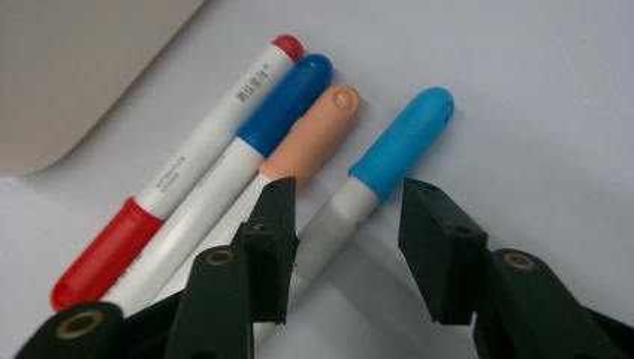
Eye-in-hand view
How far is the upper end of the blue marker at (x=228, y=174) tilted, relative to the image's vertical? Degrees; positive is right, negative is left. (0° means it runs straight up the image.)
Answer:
39
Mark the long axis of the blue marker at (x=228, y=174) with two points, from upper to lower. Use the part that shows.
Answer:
(x=324, y=56) and (x=119, y=310)
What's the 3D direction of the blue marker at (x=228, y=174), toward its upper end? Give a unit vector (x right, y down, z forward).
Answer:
[0.60, -0.79, 0.14]
